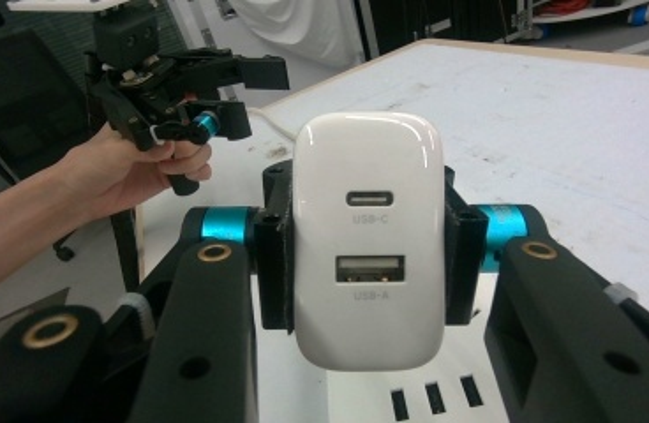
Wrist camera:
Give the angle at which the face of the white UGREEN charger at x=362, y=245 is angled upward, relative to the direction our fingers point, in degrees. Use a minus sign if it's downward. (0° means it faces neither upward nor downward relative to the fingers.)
18
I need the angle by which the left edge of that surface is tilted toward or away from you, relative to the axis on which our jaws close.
4° away from me
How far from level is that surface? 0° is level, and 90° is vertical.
55°
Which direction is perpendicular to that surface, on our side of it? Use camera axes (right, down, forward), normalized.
[-0.06, -0.01, -1.00]
